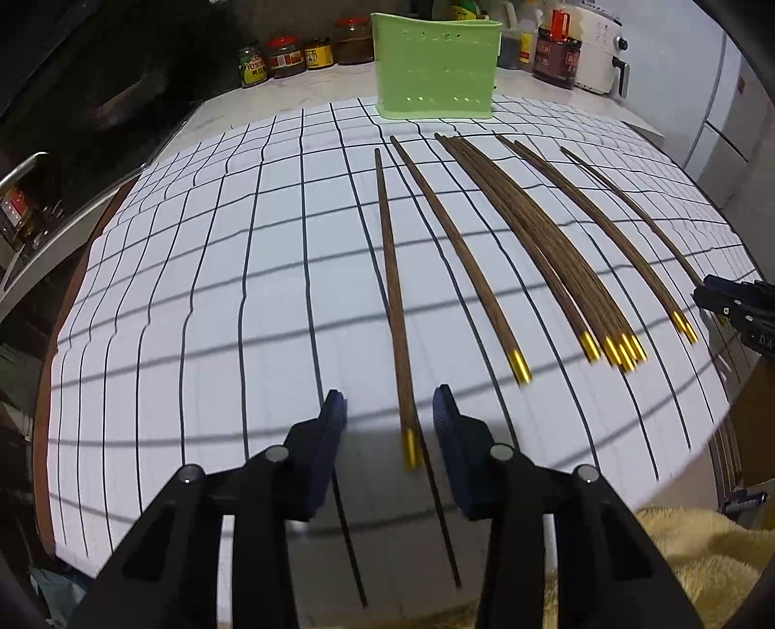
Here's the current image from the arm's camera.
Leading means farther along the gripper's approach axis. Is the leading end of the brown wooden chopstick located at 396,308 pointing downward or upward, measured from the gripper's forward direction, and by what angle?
45 deg up.
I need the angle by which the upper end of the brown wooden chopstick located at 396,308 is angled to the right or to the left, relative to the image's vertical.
6 deg left.
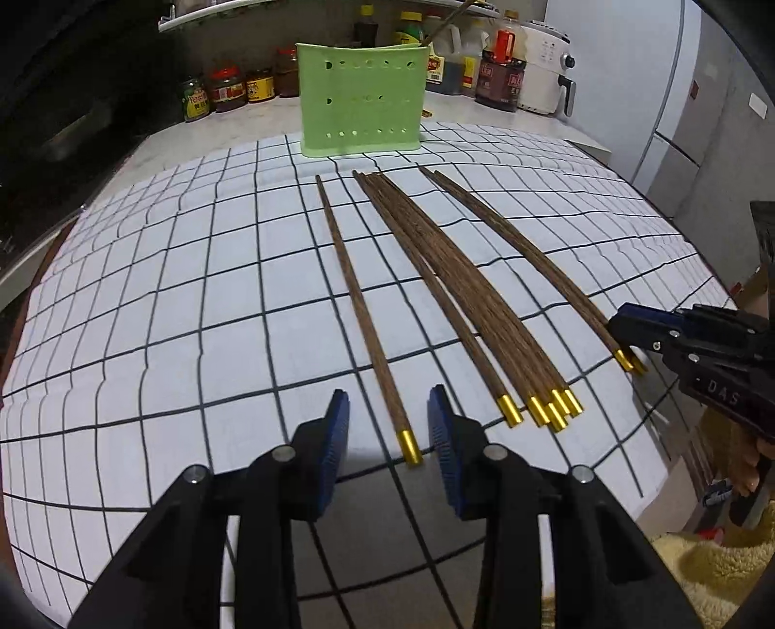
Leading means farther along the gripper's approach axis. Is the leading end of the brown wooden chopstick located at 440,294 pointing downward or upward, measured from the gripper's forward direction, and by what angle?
40 deg up.
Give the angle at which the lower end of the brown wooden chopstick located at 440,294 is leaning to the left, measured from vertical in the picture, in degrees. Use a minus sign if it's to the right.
-32
